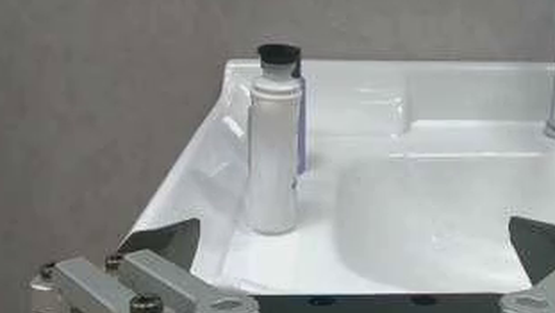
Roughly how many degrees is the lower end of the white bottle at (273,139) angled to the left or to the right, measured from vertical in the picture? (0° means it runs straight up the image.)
Left by 4°
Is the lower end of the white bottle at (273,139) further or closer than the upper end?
Further
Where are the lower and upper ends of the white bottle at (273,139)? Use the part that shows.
(267,233) and (279,47)
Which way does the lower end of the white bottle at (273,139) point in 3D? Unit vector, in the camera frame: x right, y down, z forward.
(-0.06, 0.94, 0.33)
